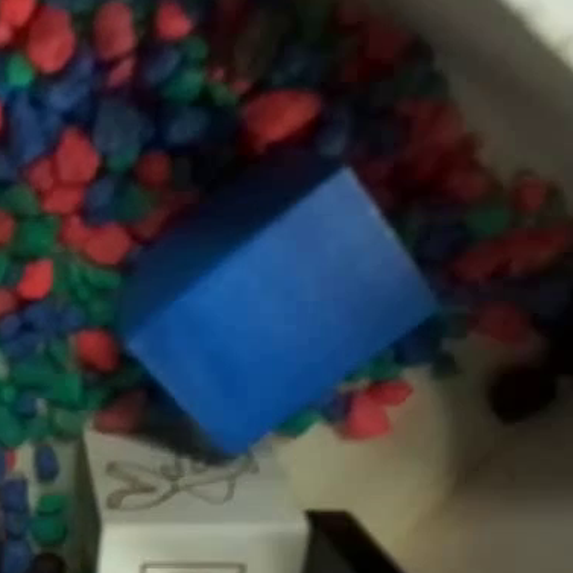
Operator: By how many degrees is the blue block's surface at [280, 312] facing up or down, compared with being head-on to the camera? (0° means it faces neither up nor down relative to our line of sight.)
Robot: 23° down
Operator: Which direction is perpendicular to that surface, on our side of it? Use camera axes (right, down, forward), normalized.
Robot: x=0.29, y=0.35, z=-0.89
